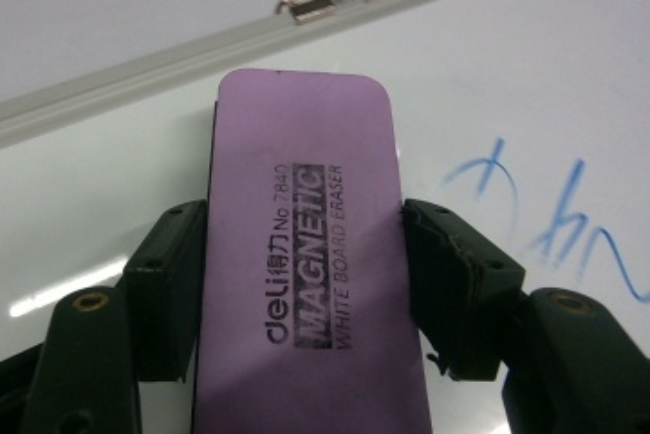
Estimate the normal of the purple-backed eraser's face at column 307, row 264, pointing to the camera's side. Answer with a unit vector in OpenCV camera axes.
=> x=0.19, y=-0.38, z=-0.90
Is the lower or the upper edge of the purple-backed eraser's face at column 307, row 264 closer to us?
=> lower
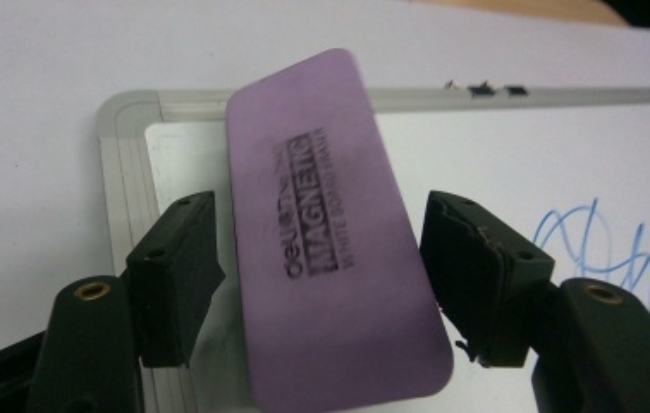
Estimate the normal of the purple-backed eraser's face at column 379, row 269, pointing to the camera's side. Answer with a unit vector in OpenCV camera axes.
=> x=-0.05, y=-0.40, z=-0.92
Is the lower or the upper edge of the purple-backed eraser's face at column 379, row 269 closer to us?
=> lower
